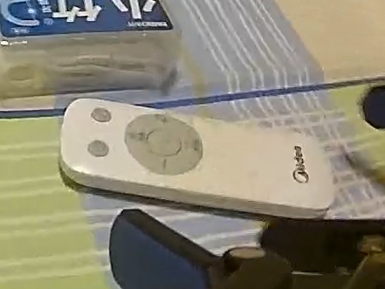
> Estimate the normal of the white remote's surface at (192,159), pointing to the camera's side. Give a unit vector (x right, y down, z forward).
(0.29, -0.61, -0.74)
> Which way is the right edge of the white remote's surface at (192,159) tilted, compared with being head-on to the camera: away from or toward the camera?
Away from the camera
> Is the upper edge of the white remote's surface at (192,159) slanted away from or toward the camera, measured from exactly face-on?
Away from the camera
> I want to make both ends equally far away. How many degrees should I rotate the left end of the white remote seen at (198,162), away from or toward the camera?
Turn it away from the camera by 14°
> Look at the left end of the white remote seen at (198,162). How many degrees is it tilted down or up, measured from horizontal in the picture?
Up by 11°
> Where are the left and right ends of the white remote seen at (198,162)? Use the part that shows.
(59,133) and (335,189)
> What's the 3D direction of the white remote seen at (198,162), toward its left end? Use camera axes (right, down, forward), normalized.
(-0.96, -0.20, -0.22)
